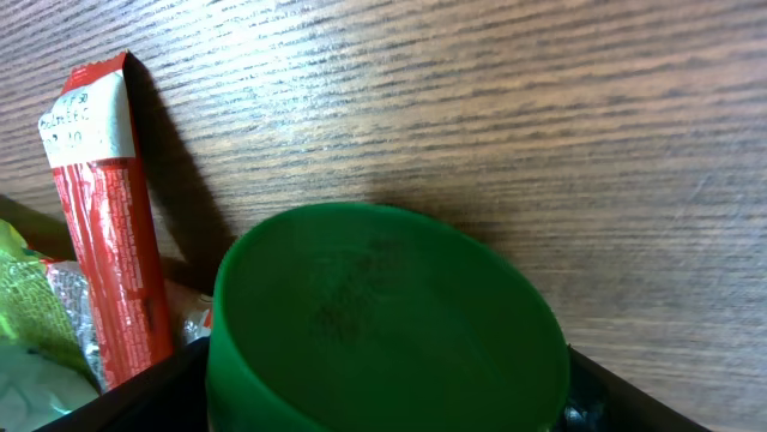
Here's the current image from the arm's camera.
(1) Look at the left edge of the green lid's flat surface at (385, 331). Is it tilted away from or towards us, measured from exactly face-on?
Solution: Towards us
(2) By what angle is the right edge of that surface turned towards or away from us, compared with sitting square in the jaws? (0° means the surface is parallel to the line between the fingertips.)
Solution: Away from us by 12°
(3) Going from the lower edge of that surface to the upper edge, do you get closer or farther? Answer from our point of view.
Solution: Farther
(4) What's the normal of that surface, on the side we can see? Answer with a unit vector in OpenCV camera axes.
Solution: [0.22, -0.74, -0.63]
